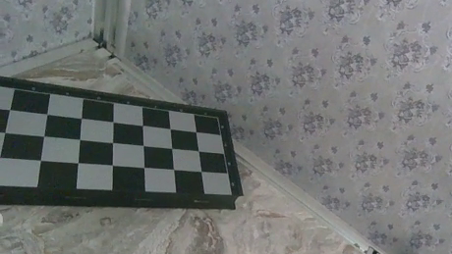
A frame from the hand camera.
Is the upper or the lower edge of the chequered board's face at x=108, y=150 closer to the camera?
the lower edge
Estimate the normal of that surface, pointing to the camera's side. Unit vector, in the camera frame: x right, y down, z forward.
[0.29, -0.67, -0.68]
